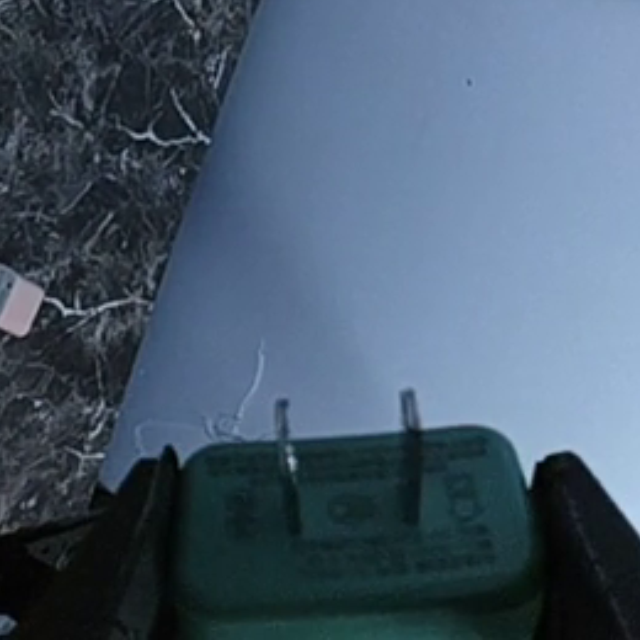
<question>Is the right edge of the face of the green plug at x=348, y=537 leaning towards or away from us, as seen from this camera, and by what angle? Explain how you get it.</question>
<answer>Normal (right, down, forward): (-0.11, -0.51, -0.85)
Result: towards us by 5°</answer>
